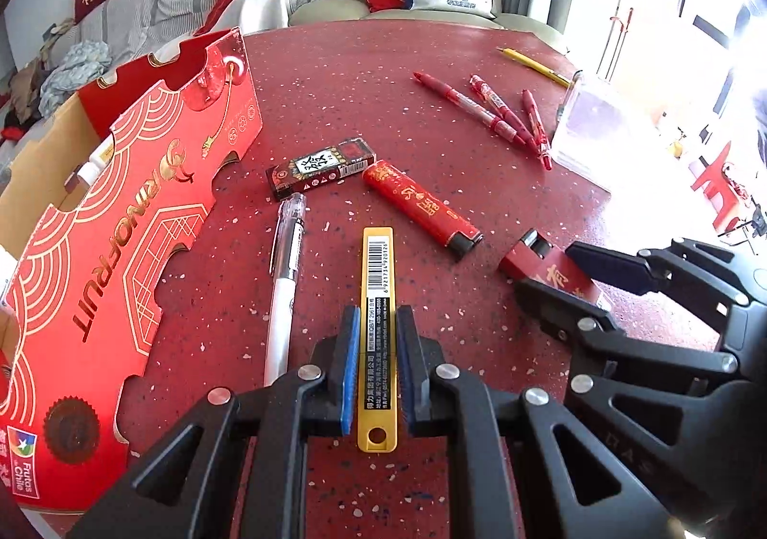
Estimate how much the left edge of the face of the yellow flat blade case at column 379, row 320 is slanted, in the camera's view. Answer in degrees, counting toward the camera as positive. -1
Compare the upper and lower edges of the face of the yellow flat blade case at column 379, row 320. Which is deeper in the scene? the upper edge
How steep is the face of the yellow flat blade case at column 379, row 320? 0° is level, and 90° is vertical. 2°
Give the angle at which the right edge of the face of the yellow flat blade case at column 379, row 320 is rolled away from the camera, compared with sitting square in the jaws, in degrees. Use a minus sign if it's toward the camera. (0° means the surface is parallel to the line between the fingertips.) -3
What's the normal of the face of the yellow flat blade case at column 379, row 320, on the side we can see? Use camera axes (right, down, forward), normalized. (-0.01, -0.49, -0.87)
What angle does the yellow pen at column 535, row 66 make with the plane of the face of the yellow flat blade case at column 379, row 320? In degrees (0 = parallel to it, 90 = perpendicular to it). 5°
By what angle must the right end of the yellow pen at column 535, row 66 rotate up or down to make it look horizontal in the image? turn it up by 28°
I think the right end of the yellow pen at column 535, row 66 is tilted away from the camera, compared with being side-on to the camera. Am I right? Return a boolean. false
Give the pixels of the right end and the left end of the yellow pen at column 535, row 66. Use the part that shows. column 571, row 86 and column 499, row 47
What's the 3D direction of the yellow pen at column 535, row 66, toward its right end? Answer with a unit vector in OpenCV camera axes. (0.69, 0.66, -0.29)
